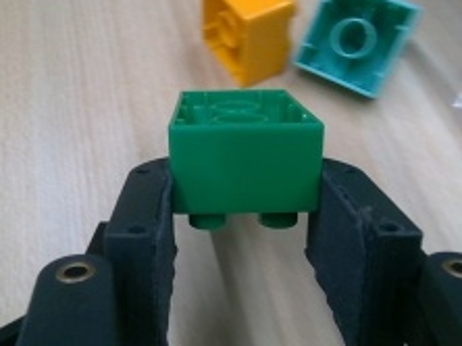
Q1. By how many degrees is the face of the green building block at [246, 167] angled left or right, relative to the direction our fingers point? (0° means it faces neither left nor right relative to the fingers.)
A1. 0 degrees

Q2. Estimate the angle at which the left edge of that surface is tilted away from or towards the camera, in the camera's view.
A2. towards the camera by 5 degrees

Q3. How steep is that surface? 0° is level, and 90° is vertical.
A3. 51 degrees

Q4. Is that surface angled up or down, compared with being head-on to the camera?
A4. down

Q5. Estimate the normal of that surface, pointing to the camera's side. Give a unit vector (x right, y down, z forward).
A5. x=0.05, y=0.32, z=-0.95

